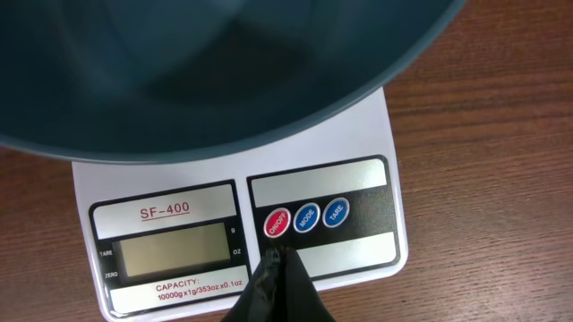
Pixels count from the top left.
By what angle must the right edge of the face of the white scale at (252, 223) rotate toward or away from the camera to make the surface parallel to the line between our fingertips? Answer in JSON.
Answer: {"turn": "toward", "degrees": 4}
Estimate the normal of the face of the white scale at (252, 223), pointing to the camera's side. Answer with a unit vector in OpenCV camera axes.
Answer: [0.07, 0.04, -1.00]
